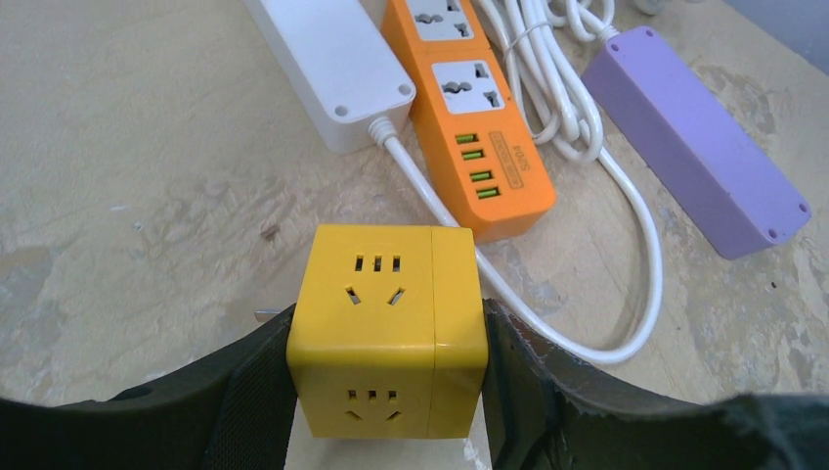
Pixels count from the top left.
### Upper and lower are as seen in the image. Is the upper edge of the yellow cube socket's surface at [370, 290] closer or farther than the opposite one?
Farther

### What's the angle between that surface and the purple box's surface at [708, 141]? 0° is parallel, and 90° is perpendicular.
27°

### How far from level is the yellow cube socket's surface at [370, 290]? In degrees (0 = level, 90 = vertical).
27°

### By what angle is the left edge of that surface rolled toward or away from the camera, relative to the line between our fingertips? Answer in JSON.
{"direction": "toward", "degrees": 3}

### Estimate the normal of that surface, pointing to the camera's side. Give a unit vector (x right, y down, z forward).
[0.05, -0.74, -0.68]

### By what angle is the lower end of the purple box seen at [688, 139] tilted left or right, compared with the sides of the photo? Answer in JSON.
{"direction": "right", "degrees": 40}

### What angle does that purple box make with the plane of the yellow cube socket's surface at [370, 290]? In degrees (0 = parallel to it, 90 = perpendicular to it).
25°

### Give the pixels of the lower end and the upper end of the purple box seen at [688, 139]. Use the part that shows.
[776, 245] and [607, 42]

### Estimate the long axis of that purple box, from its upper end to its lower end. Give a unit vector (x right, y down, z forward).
[0.51, 0.83, -0.23]

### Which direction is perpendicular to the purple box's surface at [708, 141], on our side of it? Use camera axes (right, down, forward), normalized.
[0.17, -0.36, -0.92]

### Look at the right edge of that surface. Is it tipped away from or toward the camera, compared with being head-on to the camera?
Away

